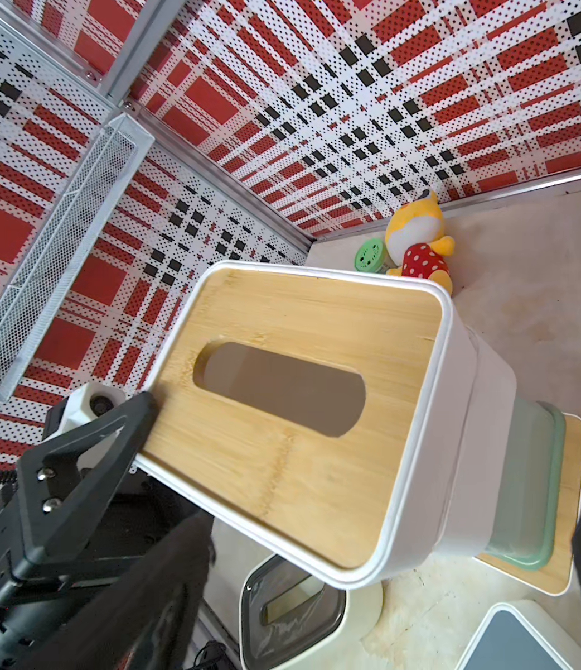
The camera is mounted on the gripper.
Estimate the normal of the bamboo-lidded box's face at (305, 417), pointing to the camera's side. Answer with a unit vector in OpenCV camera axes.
x=-0.57, y=-0.34, z=-0.75
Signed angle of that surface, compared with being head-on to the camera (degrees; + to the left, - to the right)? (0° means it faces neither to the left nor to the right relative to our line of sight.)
34
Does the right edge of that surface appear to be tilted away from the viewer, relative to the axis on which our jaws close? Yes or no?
no
